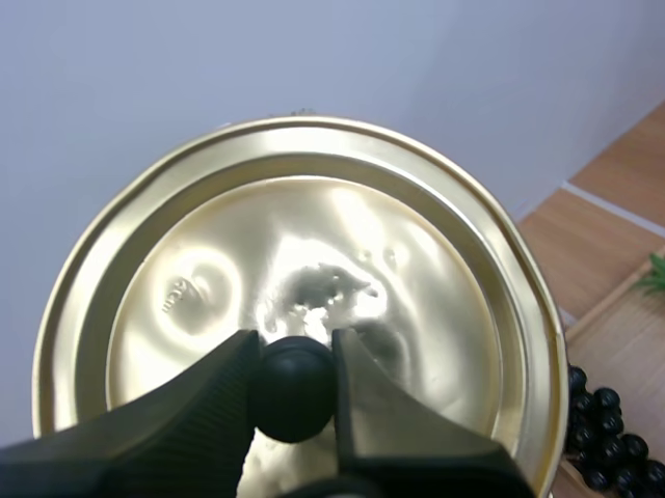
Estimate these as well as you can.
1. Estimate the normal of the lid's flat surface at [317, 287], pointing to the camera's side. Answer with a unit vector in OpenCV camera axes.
[-0.02, -0.11, -0.99]
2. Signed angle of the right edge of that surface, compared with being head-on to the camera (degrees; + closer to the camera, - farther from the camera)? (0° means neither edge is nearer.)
3
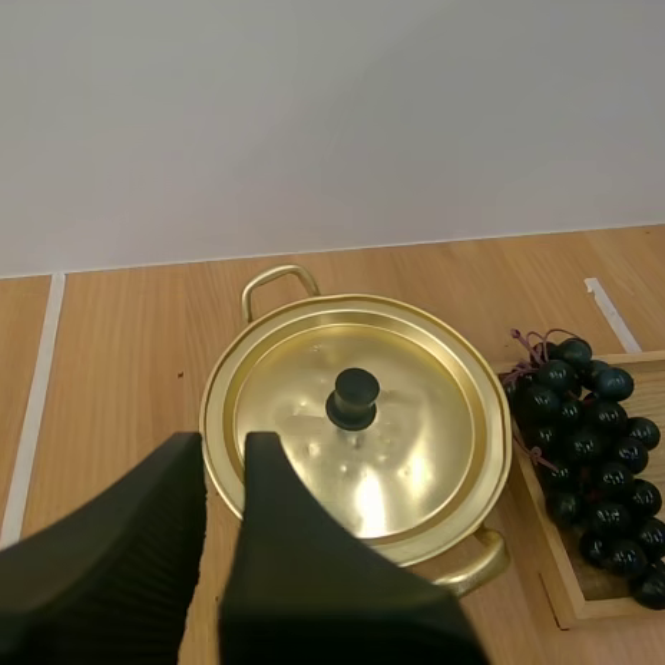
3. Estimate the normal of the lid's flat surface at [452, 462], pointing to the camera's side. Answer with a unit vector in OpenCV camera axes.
[0.01, -0.64, -0.77]
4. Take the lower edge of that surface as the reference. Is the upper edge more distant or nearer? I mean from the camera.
More distant.
